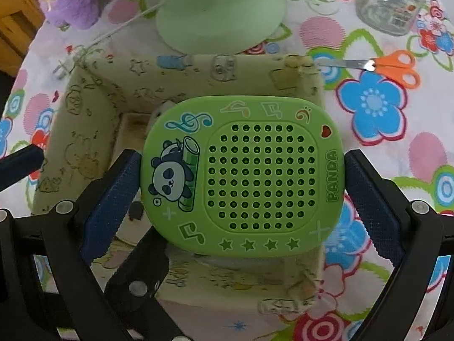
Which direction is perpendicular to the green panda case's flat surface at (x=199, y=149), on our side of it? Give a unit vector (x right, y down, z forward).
(-0.06, -0.01, -1.00)
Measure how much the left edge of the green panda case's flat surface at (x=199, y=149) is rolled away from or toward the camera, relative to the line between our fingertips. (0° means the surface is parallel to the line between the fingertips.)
0 deg
